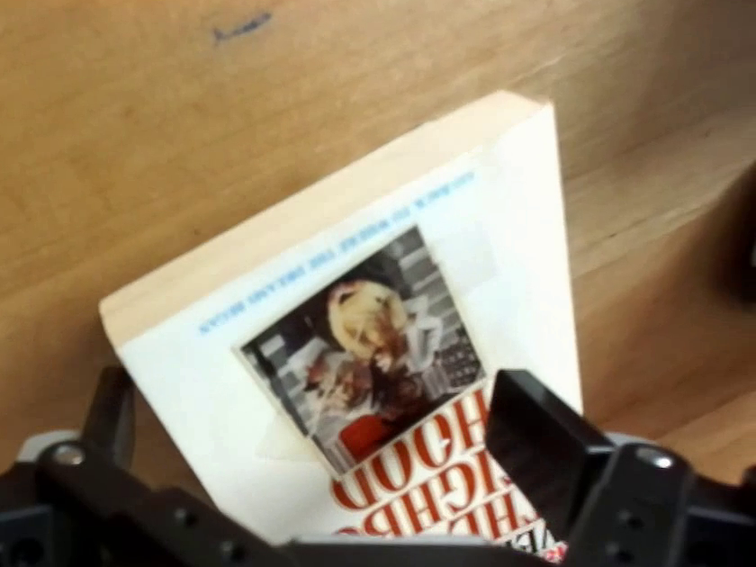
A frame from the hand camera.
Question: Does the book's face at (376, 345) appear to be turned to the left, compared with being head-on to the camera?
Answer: no

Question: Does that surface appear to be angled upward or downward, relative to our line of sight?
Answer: downward

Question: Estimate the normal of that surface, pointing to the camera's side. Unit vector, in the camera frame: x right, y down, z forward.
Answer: (0.45, 0.36, -0.82)

